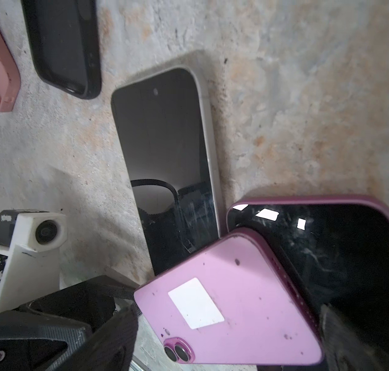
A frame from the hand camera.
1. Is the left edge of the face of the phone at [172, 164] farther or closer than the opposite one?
Farther
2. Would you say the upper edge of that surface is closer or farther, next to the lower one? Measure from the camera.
Closer
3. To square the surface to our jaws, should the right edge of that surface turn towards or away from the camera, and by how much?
Turn it 33 deg away from the camera
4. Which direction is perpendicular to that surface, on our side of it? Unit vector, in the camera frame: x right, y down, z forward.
[-0.64, 0.29, -0.71]
